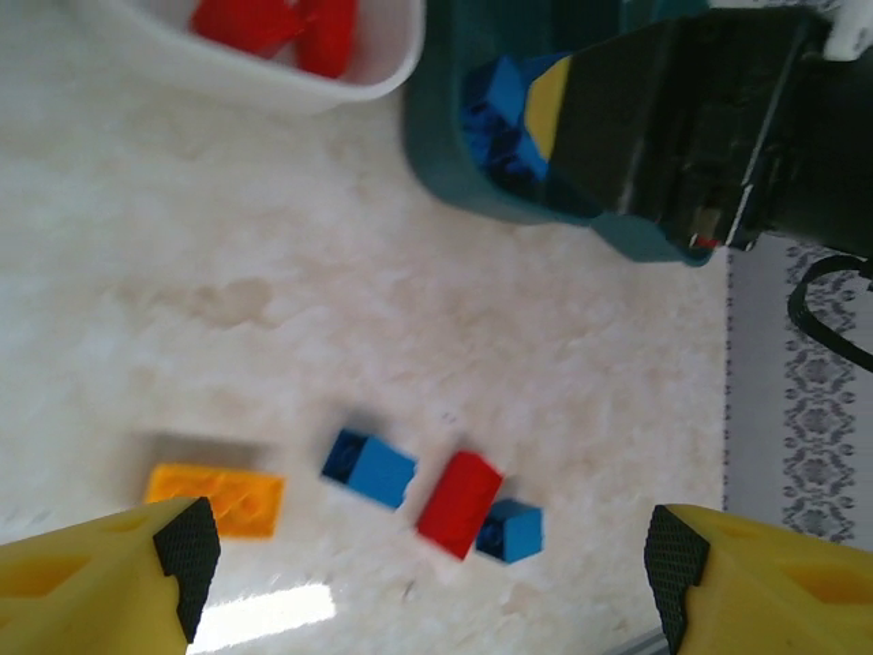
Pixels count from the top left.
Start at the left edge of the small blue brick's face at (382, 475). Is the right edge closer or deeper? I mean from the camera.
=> deeper
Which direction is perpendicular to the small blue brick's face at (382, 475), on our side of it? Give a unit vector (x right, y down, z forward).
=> [0.62, 0.00, -0.78]
